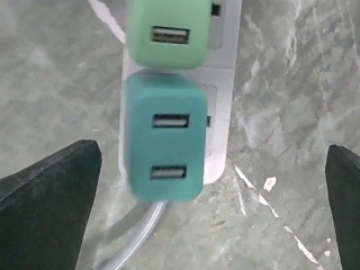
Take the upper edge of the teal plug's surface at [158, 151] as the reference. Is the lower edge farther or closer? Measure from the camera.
Farther
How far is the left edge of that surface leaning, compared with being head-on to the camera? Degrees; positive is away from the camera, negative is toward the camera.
-6
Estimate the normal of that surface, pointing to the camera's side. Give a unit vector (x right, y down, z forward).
(0.15, 0.25, -0.96)
